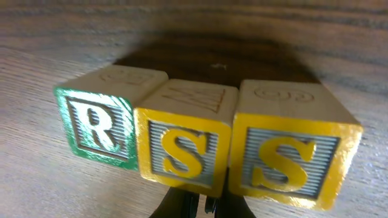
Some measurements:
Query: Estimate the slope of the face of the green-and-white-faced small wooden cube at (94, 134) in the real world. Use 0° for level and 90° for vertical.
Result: 0°
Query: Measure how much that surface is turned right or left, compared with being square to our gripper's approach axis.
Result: 15° left
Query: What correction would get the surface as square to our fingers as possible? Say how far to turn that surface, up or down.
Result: Turn it 2° up
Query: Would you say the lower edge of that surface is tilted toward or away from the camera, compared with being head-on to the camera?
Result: Away from the camera
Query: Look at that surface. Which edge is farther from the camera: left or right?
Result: The left edge
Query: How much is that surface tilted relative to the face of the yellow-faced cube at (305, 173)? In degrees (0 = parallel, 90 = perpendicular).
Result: 1°
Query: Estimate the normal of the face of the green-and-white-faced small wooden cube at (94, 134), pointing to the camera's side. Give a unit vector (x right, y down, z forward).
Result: x=-0.25, y=0.43, z=-0.87
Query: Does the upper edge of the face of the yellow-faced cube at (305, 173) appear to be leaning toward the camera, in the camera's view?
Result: Yes
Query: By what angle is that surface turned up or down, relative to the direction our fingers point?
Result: 2° down
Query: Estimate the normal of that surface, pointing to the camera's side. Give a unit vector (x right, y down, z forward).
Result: x=-0.27, y=0.43, z=-0.86
